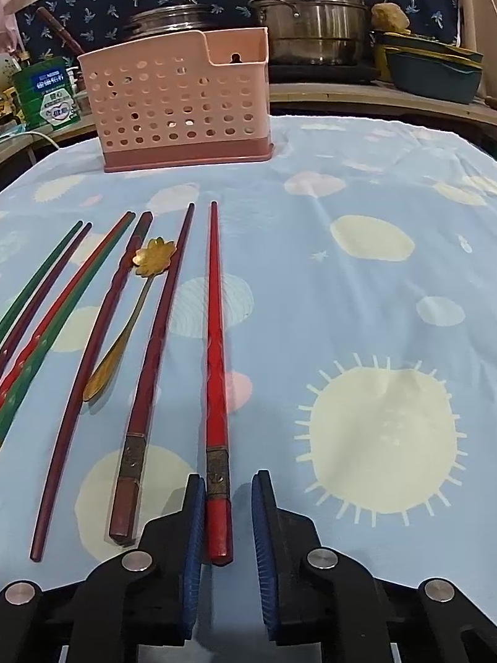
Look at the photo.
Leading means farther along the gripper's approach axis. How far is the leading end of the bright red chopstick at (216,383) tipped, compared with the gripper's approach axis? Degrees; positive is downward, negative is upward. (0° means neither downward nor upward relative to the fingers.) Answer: -37
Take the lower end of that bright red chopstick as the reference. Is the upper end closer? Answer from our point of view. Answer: No.
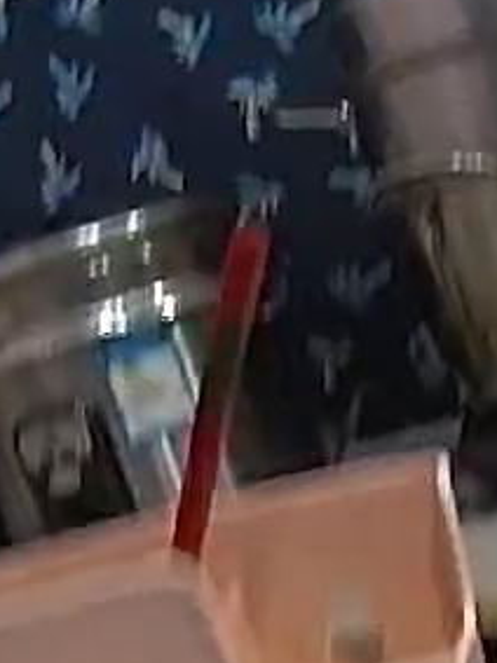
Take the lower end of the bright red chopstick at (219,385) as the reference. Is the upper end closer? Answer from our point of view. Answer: Yes.
